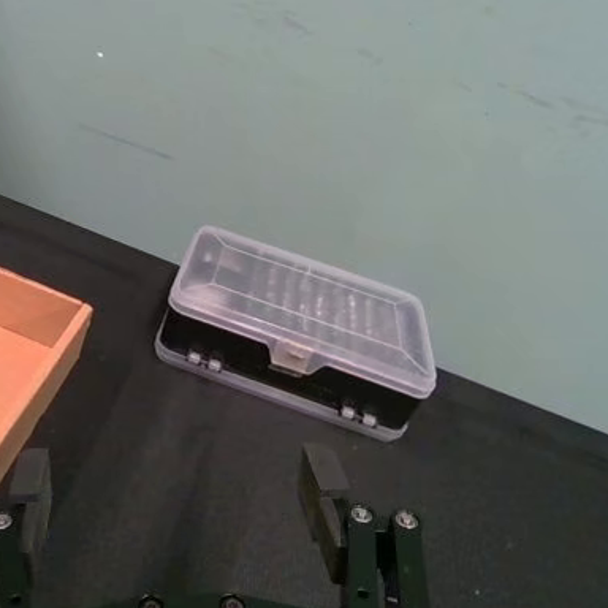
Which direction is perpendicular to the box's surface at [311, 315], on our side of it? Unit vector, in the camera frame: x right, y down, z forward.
x=0.36, y=-0.74, z=-0.56
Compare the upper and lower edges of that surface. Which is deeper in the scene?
The upper edge
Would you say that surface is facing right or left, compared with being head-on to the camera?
Right
